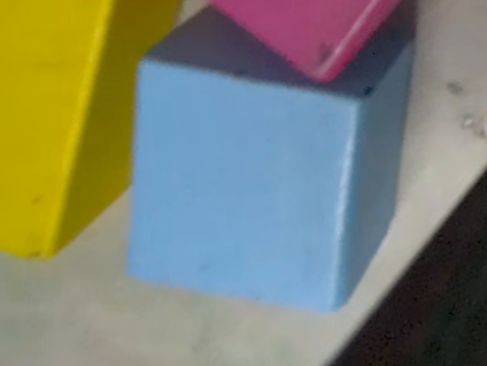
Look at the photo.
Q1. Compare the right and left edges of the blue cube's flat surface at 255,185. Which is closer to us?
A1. the right edge

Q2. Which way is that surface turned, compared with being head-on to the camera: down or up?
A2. down

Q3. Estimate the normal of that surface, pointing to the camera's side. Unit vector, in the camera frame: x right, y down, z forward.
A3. (-0.49, 0.54, -0.68)

